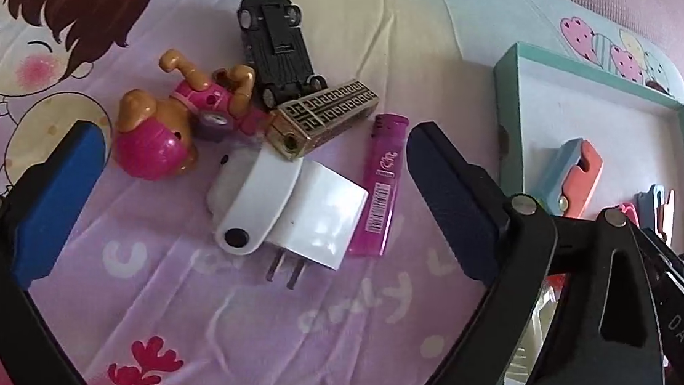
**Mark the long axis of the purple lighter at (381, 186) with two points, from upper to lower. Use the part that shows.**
(389, 113) and (369, 258)

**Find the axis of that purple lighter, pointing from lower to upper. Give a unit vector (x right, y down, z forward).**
x=0.15, y=-0.97, z=0.21

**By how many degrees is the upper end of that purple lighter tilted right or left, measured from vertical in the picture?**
Right by 8 degrees.

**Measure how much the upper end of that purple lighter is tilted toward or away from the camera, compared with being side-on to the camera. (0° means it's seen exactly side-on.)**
Away from the camera by 14 degrees.

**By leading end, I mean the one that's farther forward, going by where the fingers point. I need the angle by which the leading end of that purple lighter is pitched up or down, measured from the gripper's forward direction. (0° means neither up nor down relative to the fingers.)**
Up by 39 degrees.

